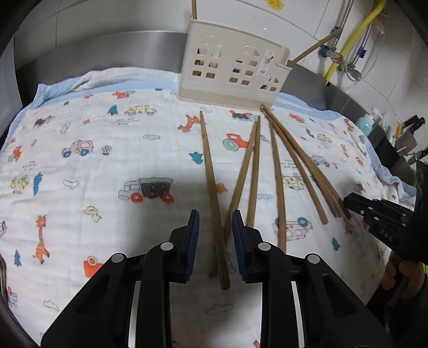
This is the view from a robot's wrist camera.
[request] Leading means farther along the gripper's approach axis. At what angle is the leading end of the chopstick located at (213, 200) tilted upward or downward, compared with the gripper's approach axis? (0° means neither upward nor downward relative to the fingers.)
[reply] Up by 38 degrees.
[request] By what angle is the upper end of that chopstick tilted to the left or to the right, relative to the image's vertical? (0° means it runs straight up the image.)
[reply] Left by 8 degrees.
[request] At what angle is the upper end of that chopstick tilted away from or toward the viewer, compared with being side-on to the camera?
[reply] Away by 37 degrees.
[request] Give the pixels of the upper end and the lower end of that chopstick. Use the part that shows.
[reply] (201, 111) and (226, 289)
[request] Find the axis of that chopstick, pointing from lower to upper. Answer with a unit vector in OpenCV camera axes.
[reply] (-0.12, -0.80, 0.59)
